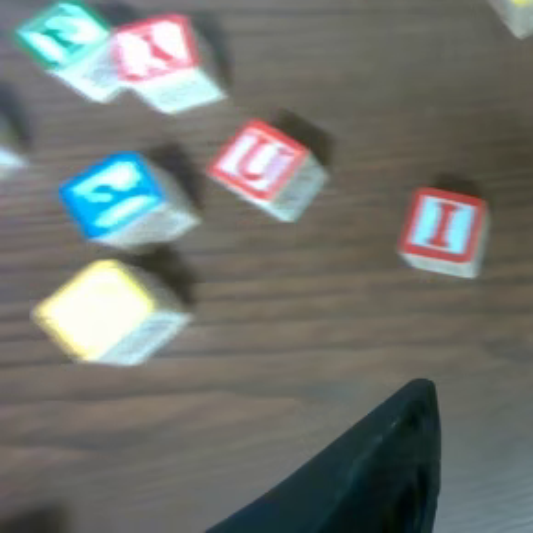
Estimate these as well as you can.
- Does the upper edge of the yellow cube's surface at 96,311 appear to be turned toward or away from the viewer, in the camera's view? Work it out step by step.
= Normal (right, down, forward): x=-0.34, y=-0.17, z=-0.92
Result: Away.
